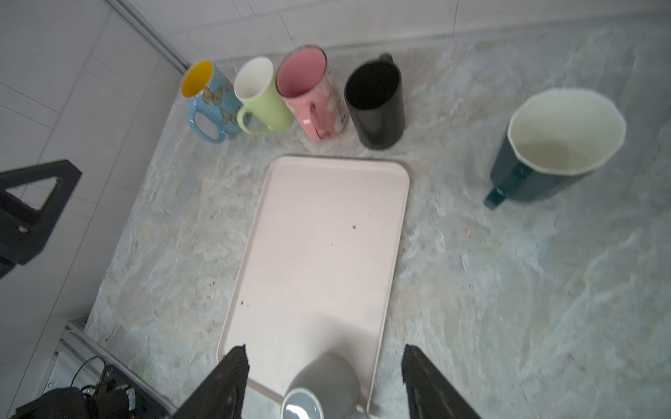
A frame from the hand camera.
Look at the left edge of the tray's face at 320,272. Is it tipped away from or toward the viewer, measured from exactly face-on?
away
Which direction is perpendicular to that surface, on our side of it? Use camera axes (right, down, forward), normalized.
[-0.32, -0.31, -0.90]
